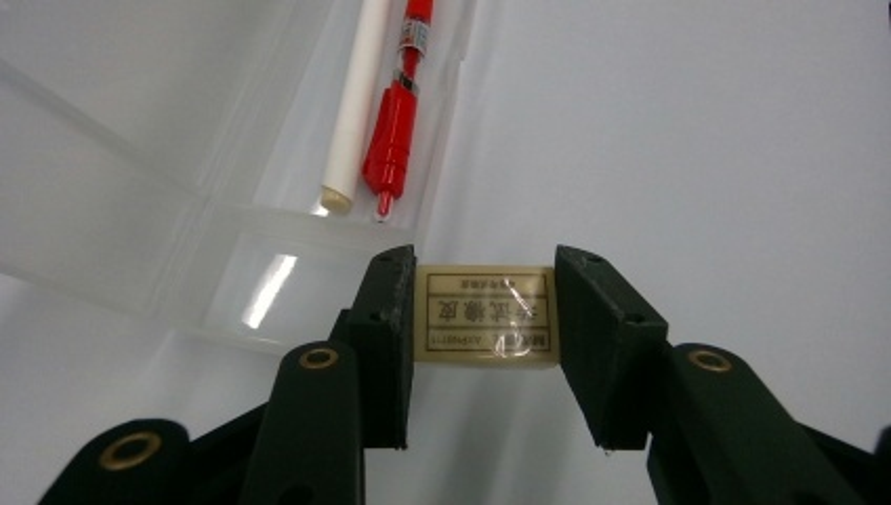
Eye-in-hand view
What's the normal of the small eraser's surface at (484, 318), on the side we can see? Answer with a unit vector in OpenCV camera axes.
(0.03, -0.23, -0.97)
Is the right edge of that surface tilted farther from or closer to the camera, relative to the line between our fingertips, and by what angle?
1° farther from the camera.
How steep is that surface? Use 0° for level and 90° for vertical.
10°.
